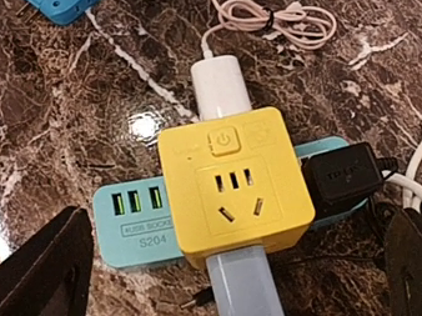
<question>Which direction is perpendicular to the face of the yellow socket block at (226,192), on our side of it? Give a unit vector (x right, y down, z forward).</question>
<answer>x=-0.02, y=-0.35, z=-0.94</answer>
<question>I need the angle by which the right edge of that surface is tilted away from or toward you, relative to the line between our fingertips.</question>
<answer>2 deg away</answer>
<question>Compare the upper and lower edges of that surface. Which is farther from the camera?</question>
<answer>upper</answer>
